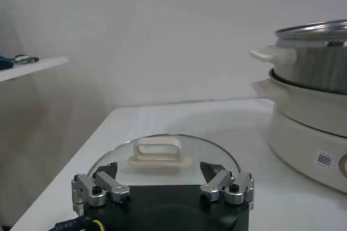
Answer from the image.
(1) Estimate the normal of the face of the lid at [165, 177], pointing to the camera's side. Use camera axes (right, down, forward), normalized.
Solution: x=-0.08, y=-0.92, z=-0.39
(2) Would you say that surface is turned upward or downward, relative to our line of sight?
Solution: up
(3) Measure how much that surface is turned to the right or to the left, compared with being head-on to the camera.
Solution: 8 degrees left
